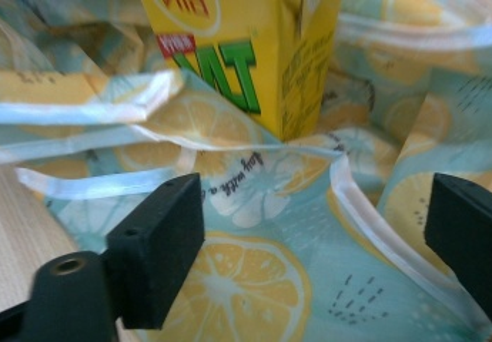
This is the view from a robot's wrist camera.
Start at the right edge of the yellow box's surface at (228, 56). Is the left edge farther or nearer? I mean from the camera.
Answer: farther
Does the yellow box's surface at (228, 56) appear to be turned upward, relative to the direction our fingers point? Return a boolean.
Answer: false
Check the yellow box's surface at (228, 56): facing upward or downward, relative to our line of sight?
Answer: down
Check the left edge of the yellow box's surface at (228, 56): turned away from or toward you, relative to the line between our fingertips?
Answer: away
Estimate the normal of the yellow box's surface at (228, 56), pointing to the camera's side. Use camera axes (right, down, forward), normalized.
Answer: x=-0.51, y=0.72, z=-0.48
